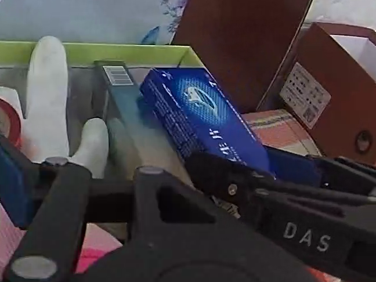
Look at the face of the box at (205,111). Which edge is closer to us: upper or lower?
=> The lower edge
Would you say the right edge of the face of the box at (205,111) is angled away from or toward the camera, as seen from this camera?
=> Away from the camera
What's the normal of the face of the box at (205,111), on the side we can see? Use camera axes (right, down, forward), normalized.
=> (0.48, -0.67, -0.56)
